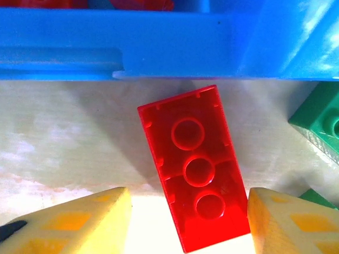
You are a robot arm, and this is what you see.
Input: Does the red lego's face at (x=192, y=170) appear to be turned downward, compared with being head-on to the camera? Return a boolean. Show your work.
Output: Normal (right, down, forward): x=-0.09, y=0.13, z=-0.99
Result: true
